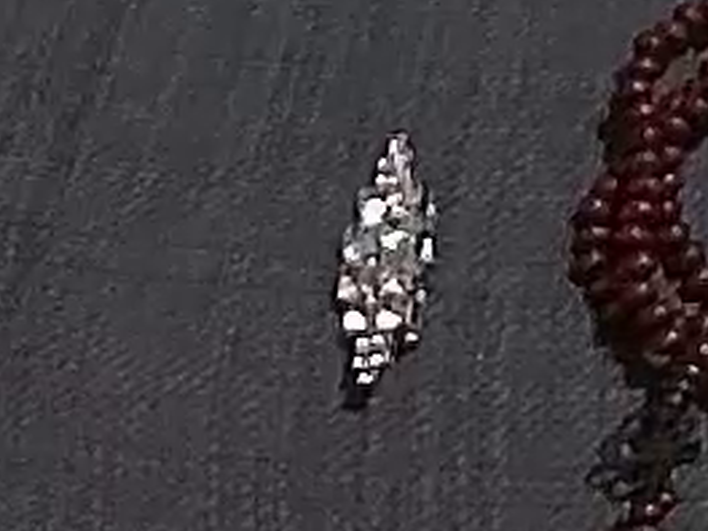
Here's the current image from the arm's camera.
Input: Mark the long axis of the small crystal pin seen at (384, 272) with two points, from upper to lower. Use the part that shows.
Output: (404, 135) and (363, 407)
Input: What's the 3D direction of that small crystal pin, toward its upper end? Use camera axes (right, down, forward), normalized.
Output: (0.14, -0.95, 0.30)
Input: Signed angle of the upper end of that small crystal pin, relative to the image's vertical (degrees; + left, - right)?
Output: -8
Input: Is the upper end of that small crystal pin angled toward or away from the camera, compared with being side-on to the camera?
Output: away from the camera
